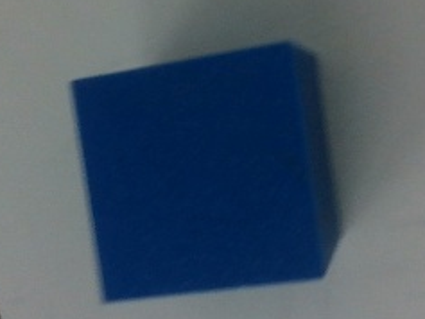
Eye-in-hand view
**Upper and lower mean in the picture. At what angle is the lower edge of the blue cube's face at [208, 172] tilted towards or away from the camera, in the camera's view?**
6 deg away from the camera

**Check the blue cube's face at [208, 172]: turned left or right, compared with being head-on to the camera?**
left

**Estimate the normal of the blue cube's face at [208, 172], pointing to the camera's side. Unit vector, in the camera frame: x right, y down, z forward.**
[-0.22, 0.09, -0.97]

